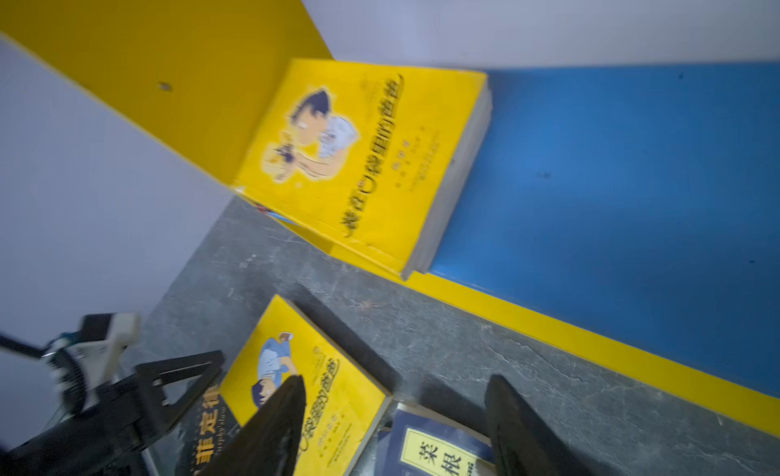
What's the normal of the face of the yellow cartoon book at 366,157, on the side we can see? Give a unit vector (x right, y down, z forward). x=-0.41, y=-0.26, z=-0.88
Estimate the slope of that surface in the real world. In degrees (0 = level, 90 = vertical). 8 degrees
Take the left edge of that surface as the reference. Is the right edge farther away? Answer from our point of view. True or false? false
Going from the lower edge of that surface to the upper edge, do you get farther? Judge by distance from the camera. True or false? true
